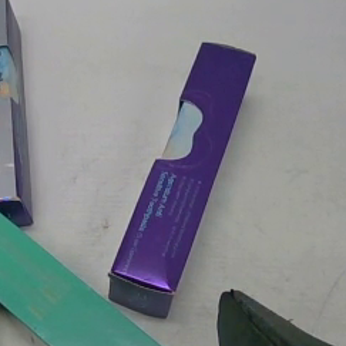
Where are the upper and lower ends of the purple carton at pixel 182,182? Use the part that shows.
229,45 and 137,311
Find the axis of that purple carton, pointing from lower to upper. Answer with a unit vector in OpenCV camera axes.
(0.28, -0.80, 0.53)
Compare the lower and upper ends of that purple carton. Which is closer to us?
lower
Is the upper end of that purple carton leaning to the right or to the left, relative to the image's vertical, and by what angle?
right by 19°
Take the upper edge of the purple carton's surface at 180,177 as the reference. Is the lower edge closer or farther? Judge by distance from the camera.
closer
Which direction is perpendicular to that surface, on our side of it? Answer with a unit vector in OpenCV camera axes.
(0.07, -0.53, -0.85)
